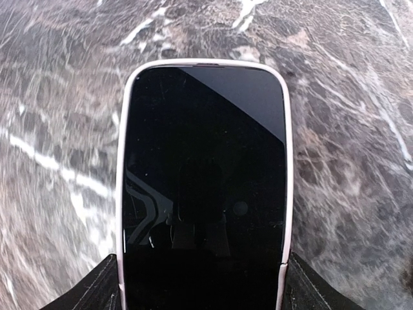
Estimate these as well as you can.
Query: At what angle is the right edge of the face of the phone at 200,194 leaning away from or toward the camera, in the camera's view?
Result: 2 deg toward
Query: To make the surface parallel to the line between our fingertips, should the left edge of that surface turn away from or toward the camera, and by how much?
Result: Turn it 1 deg toward the camera
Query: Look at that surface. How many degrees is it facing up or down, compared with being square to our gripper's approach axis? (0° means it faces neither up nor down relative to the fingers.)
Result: 33 deg up
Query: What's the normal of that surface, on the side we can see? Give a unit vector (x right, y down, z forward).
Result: [0.00, -0.14, -0.99]
